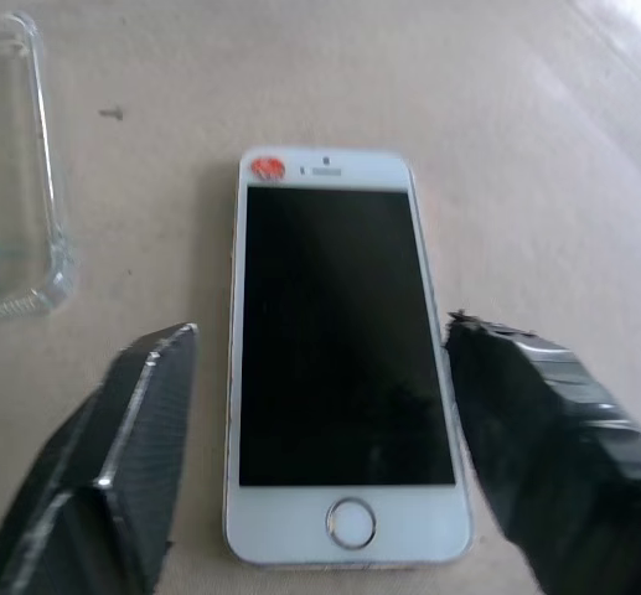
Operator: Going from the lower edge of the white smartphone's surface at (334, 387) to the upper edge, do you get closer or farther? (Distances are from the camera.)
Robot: Farther.
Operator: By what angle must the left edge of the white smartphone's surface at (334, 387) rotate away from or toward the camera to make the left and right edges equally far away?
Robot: Turn it away from the camera by 10°.
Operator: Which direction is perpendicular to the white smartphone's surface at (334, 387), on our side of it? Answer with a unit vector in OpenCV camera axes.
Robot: x=0.14, y=-0.48, z=-0.87
